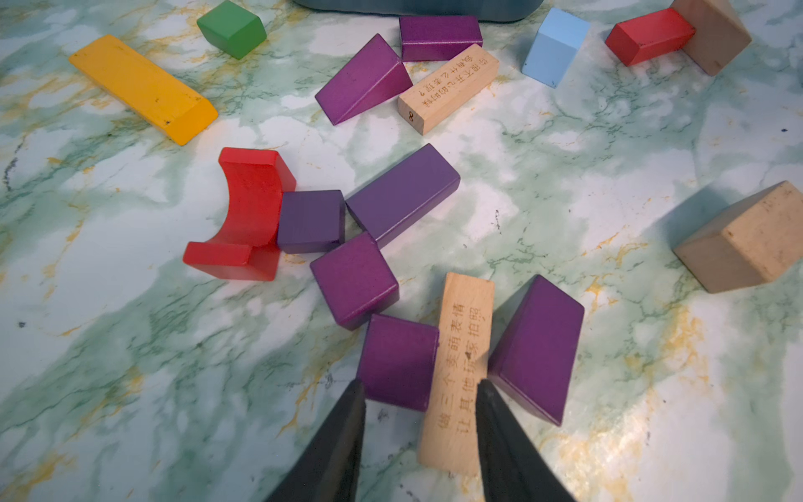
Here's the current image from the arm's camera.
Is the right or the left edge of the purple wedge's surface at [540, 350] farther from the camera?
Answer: the right edge
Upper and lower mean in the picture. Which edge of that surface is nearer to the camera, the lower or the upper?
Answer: the lower edge
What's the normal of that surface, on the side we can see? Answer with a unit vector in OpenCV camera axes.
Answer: [0.17, -0.55, -0.82]
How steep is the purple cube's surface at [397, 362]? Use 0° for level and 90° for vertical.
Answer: 0 degrees
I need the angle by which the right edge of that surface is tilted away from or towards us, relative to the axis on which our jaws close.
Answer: away from us by 3 degrees
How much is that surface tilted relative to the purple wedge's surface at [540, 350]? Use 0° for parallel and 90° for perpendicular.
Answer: 17 degrees
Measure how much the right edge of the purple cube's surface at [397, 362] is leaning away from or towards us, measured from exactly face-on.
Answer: 0 degrees
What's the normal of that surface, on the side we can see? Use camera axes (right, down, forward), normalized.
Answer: [0.01, -0.33, -0.94]
